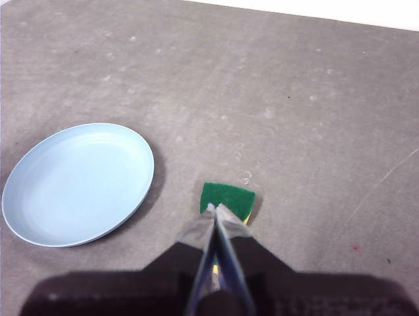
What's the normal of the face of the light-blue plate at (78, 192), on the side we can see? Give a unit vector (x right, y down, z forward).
x=-0.05, y=-0.61, z=-0.79
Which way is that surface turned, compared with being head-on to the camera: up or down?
Up.
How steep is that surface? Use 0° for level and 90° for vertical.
1°.
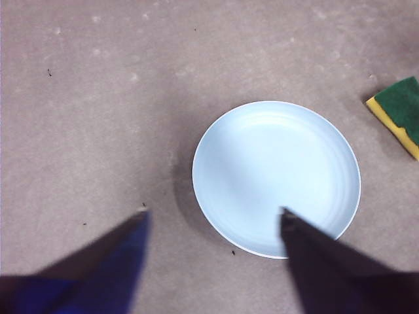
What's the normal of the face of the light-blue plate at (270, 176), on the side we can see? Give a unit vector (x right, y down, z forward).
x=-0.05, y=-0.40, z=-0.92
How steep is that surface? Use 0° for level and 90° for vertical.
1°.
